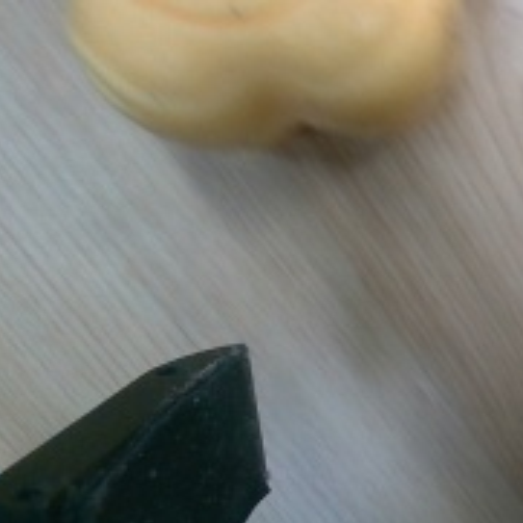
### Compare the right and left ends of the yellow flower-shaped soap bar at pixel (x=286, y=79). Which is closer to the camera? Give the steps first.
Ends: right (x=457, y=77); left (x=84, y=81)
Axis, left to right (right, down, forward): x=0.94, y=-0.05, z=-0.34
Result: Right.

